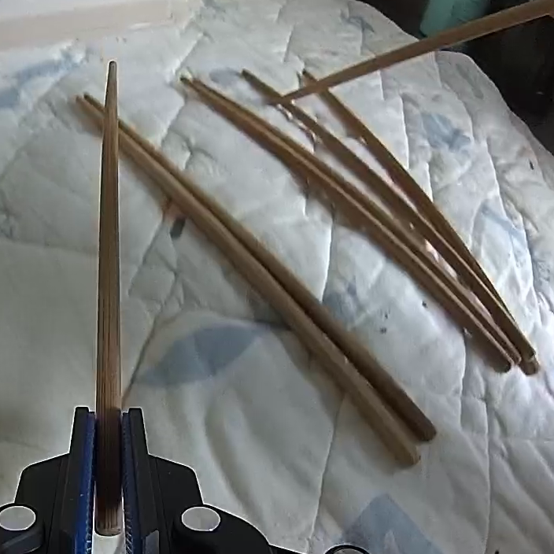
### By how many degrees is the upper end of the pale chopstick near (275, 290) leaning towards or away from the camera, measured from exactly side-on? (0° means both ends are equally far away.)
19 degrees away.

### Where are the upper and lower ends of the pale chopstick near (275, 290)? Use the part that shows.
(119, 129) and (415, 463)

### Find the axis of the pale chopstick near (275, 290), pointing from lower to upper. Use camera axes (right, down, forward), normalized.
(-0.65, -0.70, 0.28)

